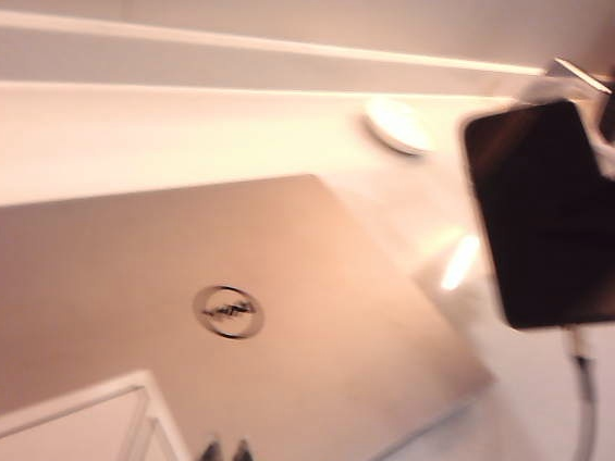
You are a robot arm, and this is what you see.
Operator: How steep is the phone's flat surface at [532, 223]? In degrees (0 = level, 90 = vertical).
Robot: 61°
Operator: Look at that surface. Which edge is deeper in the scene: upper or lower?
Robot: Upper
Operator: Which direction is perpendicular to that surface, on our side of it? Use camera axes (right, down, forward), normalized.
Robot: [-0.43, -0.18, -0.89]
